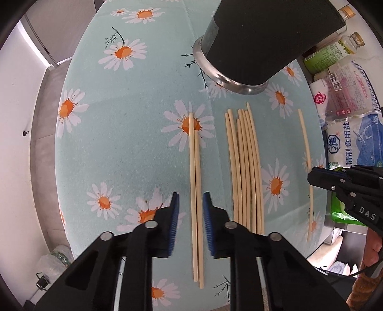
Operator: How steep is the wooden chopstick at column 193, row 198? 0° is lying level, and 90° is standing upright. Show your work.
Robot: Ends: upper column 190, row 112; lower column 195, row 281
Axis, lower to upper (right, down, forward): (-0.03, -0.99, 0.10)
Up: (0.22, -0.09, -0.97)
Result: 0 degrees
